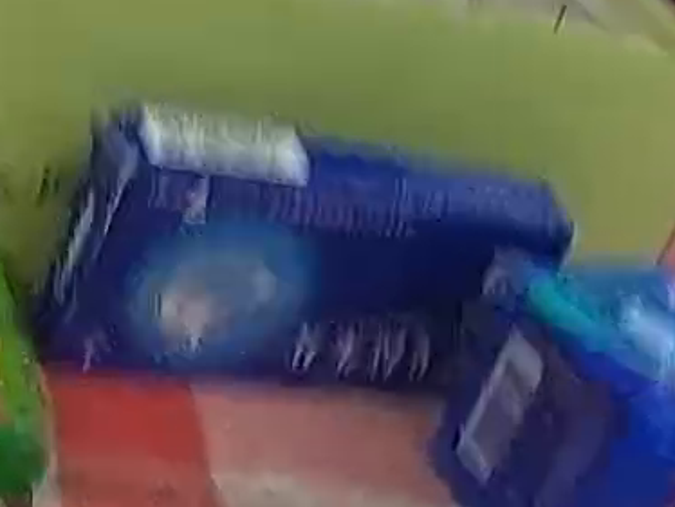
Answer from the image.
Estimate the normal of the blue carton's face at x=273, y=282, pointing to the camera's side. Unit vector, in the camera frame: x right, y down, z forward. (0.34, 0.62, -0.71)
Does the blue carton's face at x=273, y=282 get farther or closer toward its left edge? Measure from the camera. Closer.
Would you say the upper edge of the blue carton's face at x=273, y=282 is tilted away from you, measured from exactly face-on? Nope.
